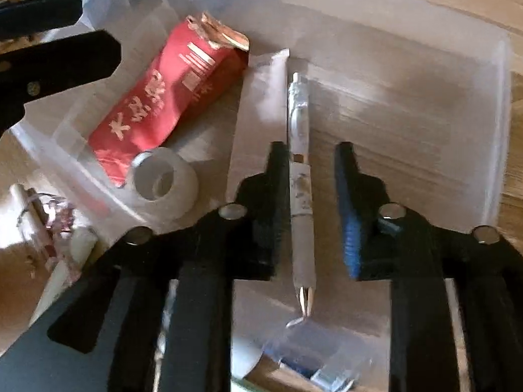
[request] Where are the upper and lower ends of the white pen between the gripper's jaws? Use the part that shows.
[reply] [296, 73] and [307, 316]
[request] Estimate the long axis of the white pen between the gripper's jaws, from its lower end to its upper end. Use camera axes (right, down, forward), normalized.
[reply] (0.02, -0.95, 0.32)
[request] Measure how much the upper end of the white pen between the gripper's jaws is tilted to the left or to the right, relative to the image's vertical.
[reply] 3° to the left.
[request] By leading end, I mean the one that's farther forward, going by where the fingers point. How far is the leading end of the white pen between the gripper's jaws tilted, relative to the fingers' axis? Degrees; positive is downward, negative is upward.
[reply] -35
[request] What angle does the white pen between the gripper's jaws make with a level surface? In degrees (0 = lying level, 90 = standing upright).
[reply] 3°.
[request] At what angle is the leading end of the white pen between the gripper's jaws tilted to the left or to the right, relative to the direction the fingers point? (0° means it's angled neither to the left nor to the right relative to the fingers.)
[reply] 4° to the left.
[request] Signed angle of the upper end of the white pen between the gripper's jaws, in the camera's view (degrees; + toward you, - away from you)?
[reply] -22
